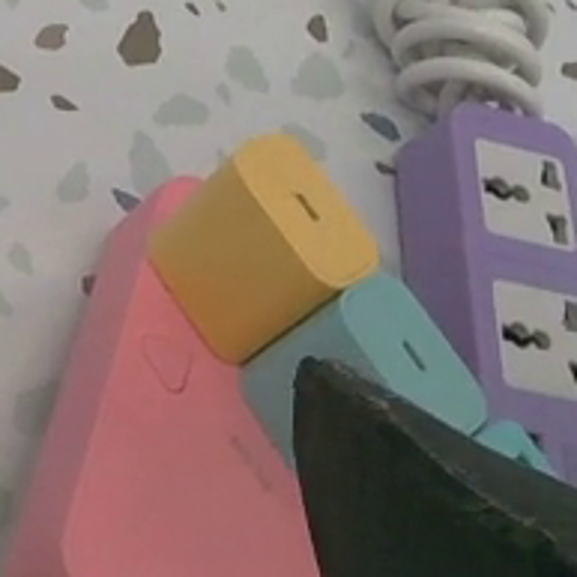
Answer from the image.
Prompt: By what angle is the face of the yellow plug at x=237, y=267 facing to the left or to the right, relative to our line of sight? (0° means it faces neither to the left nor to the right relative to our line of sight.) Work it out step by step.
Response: Normal (right, down, forward): (-0.52, 0.29, -0.80)
Result: 35° to the left

